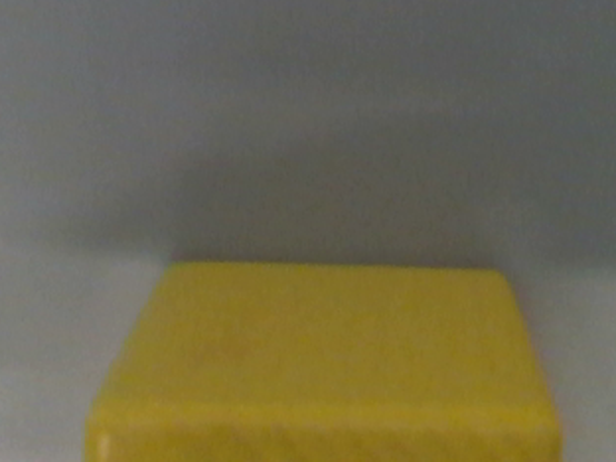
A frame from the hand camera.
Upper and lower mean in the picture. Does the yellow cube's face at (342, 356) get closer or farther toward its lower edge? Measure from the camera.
closer

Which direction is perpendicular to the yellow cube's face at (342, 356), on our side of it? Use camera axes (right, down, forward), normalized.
x=0.04, y=-0.96, z=-0.29

